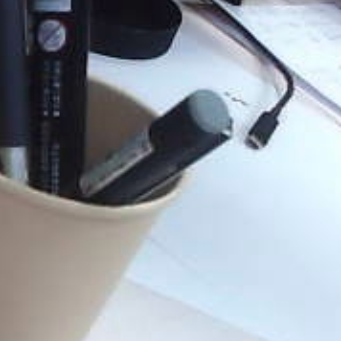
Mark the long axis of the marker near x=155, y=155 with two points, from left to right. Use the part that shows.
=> x=86, y=203 and x=226, y=106
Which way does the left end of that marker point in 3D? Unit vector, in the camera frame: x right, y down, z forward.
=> (-0.72, 0.48, 0.50)
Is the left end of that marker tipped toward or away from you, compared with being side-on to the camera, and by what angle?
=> Away by 30°.
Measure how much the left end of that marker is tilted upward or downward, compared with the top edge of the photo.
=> Down by 35°.
